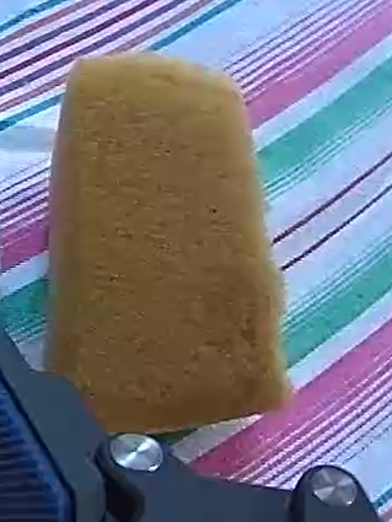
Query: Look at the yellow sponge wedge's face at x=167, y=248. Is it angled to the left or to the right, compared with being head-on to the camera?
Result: right
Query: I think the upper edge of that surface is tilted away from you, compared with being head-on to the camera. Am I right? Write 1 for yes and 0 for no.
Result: 1
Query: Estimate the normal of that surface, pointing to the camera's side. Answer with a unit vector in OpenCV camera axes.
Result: x=0.23, y=-0.16, z=-0.96
